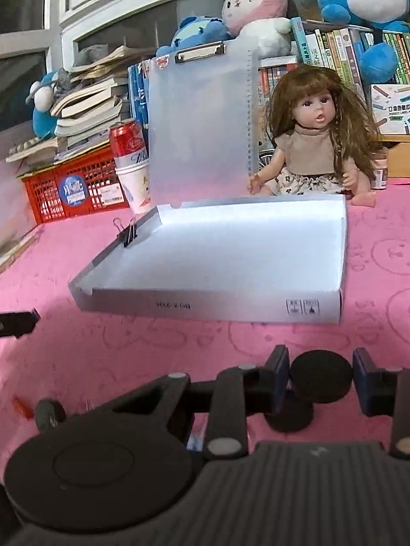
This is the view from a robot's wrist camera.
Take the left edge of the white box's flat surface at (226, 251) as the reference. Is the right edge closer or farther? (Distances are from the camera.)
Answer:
Closer.
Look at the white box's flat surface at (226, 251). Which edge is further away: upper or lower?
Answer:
The upper edge.
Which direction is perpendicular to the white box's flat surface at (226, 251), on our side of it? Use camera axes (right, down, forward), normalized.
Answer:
[-0.24, -0.82, -0.52]
